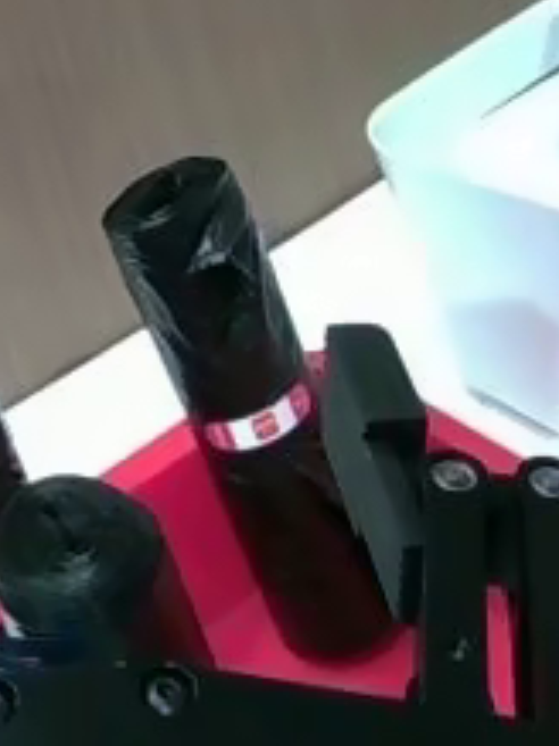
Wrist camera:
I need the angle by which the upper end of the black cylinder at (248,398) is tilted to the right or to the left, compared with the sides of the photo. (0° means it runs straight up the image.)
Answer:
19 deg left
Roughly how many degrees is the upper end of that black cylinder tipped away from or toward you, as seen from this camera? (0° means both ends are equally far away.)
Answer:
30 deg toward
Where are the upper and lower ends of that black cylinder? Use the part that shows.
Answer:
(169,163) and (337,661)
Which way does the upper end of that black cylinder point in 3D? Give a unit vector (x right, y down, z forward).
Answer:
[-0.26, -0.84, -0.47]
